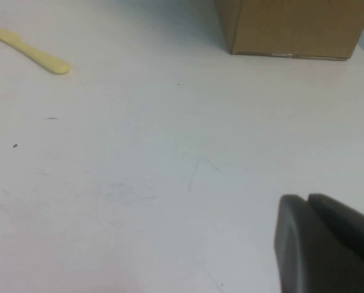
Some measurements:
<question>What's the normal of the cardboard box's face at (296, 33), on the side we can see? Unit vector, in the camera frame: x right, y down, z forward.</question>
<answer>(-0.02, 0.67, -0.74)</answer>
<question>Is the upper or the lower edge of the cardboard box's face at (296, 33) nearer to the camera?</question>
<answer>Upper.</answer>
